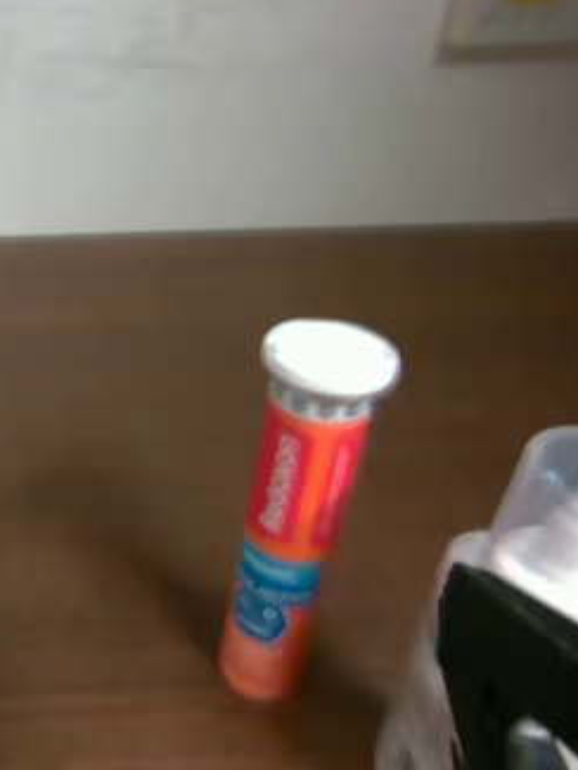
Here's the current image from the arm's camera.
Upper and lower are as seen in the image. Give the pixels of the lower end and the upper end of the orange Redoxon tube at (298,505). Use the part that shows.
(254,699) and (339,321)
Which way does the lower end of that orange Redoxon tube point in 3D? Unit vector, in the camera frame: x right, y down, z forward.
(-0.15, 0.80, 0.58)
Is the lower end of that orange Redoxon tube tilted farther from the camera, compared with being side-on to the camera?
Yep.
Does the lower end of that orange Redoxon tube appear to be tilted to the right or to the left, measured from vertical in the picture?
To the left.
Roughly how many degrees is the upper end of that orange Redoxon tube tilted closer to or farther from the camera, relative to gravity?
Closer to the camera by 3 deg.
